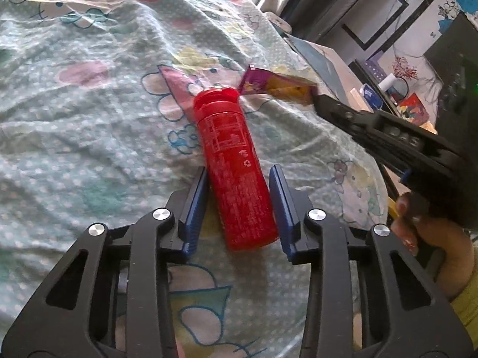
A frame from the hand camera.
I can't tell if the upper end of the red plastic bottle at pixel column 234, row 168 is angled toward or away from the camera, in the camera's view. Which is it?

away

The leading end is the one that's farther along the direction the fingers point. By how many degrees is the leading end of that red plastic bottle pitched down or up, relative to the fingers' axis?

up by 50°

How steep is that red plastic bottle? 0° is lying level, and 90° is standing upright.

6°

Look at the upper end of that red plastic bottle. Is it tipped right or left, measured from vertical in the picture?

left

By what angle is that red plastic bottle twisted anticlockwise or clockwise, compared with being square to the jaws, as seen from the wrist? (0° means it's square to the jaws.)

anticlockwise by 19°

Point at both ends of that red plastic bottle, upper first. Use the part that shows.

column 213, row 88 and column 255, row 248

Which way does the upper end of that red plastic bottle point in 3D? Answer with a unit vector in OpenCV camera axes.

x=-0.25, y=-0.95, z=0.16

